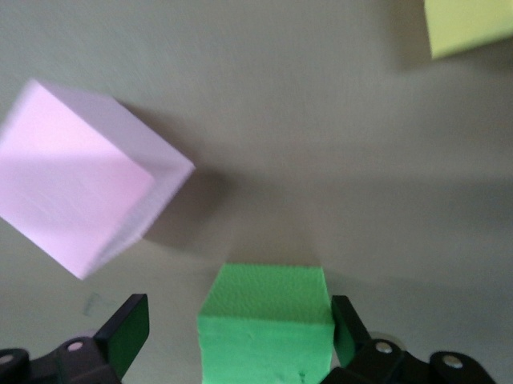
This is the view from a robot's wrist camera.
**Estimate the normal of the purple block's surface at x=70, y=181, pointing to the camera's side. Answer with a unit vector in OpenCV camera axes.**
(-0.10, 0.18, -0.98)

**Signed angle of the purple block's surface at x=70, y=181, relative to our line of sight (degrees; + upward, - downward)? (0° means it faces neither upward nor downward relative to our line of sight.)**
-11

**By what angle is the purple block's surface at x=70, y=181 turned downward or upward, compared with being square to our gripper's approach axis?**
6 degrees down.

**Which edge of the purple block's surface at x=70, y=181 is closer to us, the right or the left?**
Right.

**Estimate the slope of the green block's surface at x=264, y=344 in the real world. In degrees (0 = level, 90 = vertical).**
2 degrees.

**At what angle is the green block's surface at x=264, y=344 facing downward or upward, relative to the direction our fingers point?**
4 degrees down.

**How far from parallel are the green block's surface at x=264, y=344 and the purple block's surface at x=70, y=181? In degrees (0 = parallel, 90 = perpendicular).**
2 degrees.

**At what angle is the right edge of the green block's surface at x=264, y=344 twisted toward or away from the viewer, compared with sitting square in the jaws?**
5 degrees toward.

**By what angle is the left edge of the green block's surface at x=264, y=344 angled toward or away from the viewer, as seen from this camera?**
5 degrees away.

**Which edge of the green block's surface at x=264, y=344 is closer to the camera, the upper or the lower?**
Upper.

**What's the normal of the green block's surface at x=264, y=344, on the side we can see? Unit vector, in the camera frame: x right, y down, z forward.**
(-0.09, 0.15, -0.98)

